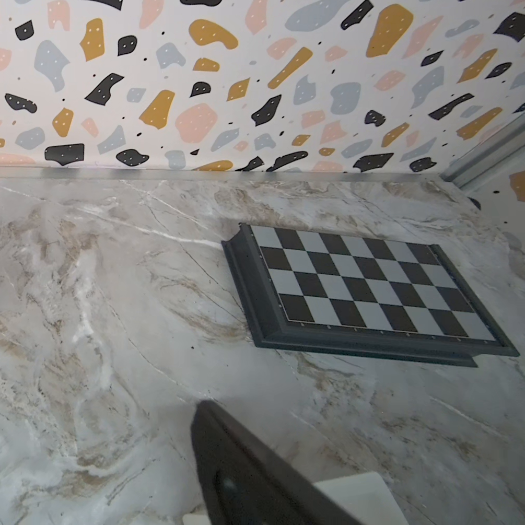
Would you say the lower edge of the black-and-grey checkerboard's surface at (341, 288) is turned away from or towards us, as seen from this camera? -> Towards us
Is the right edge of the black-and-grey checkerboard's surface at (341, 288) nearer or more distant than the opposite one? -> More distant
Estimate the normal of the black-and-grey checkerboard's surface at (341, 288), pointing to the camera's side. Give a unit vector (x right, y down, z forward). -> [0.56, -0.50, -0.66]
